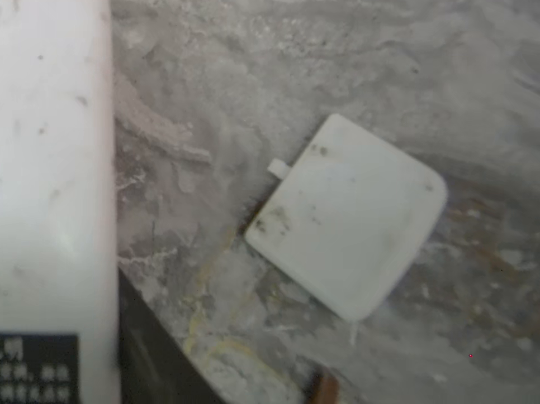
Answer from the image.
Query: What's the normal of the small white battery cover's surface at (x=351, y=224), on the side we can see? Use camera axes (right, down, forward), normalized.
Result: (0.39, 0.03, -0.92)
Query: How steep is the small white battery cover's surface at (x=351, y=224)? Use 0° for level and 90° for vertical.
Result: 3 degrees
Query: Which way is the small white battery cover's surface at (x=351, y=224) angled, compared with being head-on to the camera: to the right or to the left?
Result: To the right
